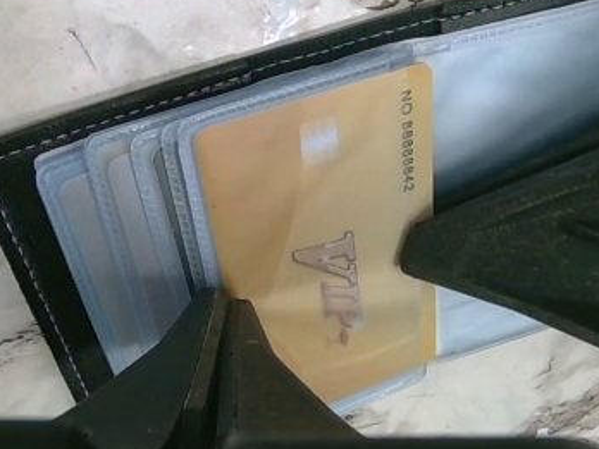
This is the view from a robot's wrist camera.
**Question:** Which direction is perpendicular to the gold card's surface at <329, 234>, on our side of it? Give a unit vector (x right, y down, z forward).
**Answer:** (0.37, 0.44, -0.82)

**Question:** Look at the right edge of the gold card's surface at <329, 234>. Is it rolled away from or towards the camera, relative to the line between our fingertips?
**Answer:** away

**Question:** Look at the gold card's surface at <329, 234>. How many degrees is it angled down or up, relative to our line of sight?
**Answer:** down by 30°

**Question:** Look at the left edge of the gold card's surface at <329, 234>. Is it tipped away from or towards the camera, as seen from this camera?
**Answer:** towards

